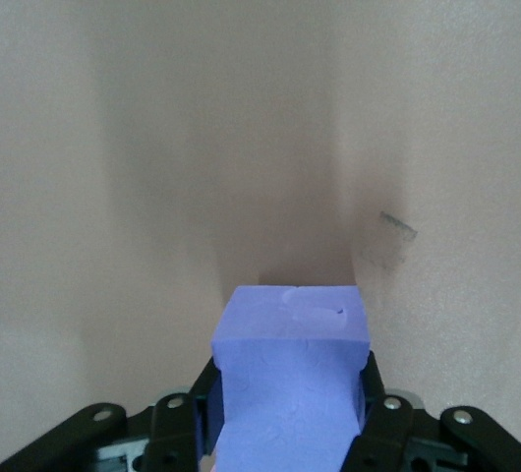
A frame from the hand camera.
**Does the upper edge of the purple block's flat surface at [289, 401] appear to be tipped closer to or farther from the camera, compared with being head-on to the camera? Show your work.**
Normal (right, down, forward): [-0.18, 0.21, -0.96]
Result: closer to the camera

